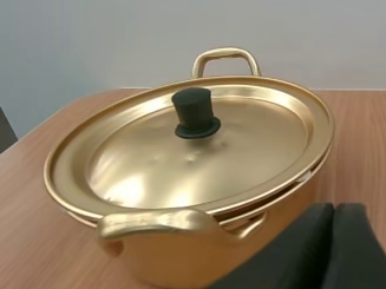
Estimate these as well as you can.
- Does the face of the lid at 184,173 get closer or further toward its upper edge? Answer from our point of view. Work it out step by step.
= Normal (right, down, forward): x=-0.17, y=-0.86, z=-0.47
Result: further
